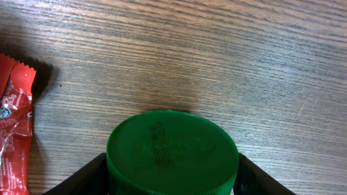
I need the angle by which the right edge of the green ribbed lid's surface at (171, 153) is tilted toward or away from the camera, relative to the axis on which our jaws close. away by 5°
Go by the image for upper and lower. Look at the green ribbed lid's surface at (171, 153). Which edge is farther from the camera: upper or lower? upper
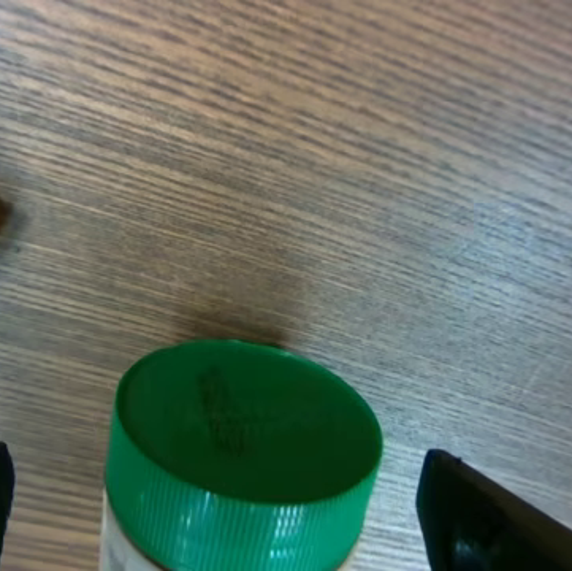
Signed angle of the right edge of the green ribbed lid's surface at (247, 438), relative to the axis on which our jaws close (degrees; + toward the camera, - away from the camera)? -9
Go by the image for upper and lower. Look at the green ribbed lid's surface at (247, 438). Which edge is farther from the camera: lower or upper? upper
